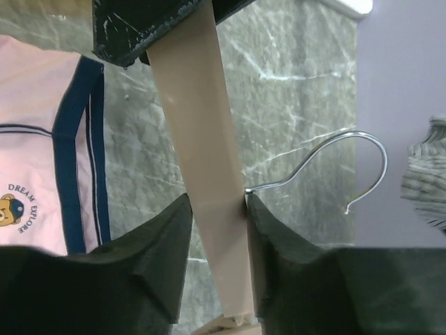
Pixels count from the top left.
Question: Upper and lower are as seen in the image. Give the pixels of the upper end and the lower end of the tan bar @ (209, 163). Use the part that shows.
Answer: (176, 6) and (241, 316)

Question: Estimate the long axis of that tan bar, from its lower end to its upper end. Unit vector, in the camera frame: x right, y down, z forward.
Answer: [-0.17, -0.89, -0.42]

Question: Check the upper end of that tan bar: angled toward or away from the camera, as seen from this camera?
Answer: toward the camera

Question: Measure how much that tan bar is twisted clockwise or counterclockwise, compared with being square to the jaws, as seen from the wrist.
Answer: counterclockwise by 10 deg

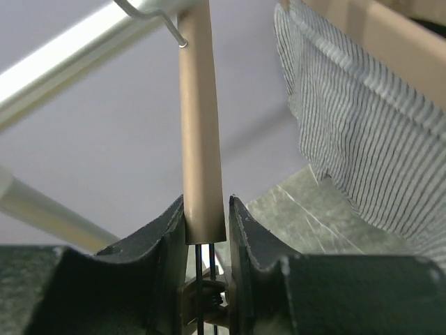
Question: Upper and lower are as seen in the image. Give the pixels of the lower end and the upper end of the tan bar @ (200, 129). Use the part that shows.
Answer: (206, 243) and (194, 0)

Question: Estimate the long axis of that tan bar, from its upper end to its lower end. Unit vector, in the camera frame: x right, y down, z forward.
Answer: [0.06, 0.97, -0.21]

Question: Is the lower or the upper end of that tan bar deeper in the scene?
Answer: the upper end

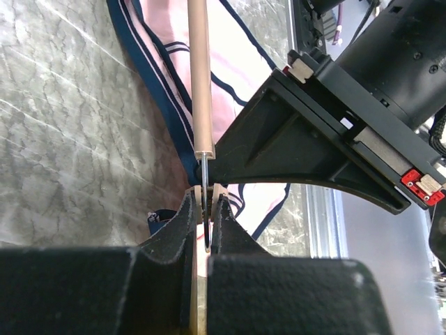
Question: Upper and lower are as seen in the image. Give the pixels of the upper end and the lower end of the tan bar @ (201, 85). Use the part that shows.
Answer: (198, 0) and (203, 159)

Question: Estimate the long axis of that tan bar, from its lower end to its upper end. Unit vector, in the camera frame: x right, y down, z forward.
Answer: [-0.03, -1.00, -0.01]

